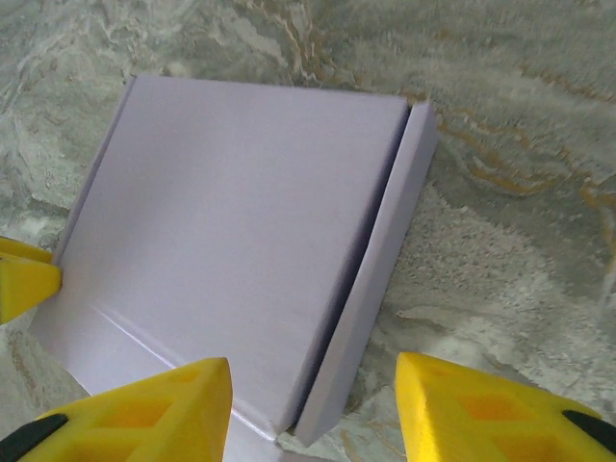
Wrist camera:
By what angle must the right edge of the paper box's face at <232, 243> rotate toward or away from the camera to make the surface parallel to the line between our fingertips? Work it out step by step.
Normal (right, down, forward): [-0.43, -0.23, -0.87]
Line between the fingertips: [1.00, -0.02, -0.01]
Result: turn it 25 deg away from the camera
